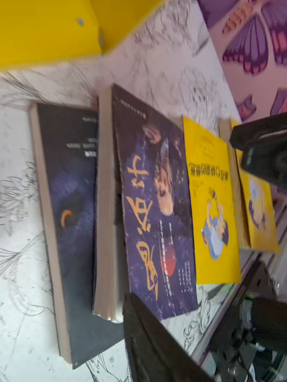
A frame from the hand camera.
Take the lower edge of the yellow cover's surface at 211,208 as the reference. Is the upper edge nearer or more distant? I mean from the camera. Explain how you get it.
Normal (right, down, forward): (0.80, -0.13, -0.58)
Result: more distant
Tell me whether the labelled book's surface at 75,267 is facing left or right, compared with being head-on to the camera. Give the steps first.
Normal (right, down, forward): (0.80, -0.23, -0.55)
Result: right
